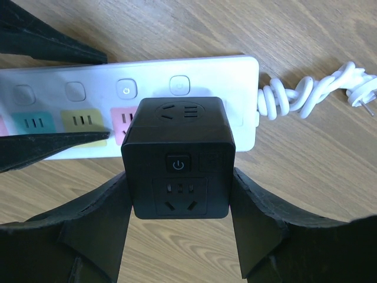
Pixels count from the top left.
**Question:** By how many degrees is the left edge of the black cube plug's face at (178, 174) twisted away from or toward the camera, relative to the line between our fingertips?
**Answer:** Toward the camera by 1°

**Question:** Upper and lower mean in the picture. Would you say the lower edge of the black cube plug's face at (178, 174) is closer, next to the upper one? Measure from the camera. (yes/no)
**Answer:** No

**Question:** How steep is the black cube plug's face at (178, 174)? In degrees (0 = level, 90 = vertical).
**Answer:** 7°

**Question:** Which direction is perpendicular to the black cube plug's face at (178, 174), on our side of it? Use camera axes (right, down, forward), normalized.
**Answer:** x=0.02, y=0.49, z=-0.87

